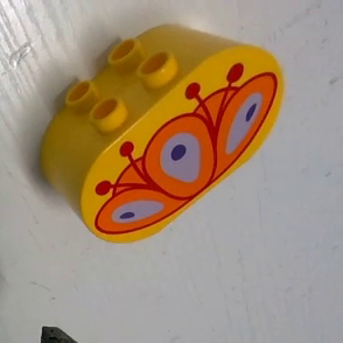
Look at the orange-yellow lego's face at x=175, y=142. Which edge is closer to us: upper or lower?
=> the upper edge
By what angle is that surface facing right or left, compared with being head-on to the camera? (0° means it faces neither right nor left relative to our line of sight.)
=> right by 37°
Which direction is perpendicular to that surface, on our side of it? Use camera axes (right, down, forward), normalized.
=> x=0.54, y=0.42, z=-0.72
